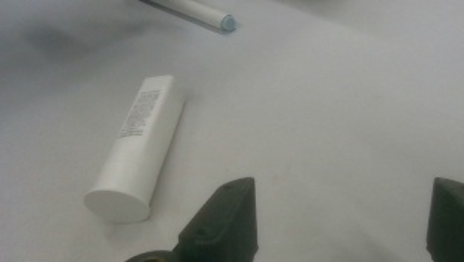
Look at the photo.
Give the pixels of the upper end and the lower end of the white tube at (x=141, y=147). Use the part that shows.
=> (x=168, y=75) and (x=114, y=221)
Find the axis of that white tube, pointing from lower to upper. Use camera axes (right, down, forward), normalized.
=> x=0.12, y=-0.70, z=0.70
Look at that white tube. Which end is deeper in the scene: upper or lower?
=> upper
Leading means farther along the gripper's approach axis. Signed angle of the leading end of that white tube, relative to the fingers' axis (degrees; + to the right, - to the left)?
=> -3
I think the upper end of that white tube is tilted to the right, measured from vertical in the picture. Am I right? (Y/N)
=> Y
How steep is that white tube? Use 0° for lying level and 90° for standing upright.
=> 2 degrees
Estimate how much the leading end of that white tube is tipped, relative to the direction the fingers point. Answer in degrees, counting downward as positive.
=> -35
